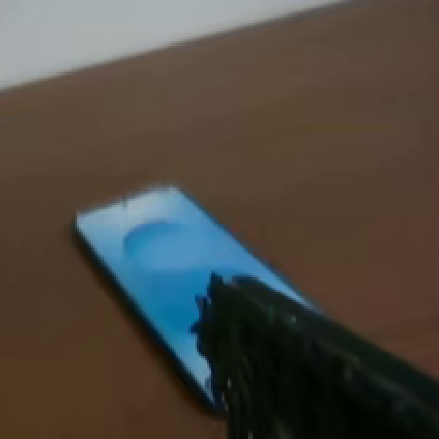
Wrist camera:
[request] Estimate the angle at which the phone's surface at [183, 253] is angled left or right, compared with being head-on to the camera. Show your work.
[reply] Normal (right, down, forward): x=-0.04, y=-0.78, z=-0.63
Result: left by 5°
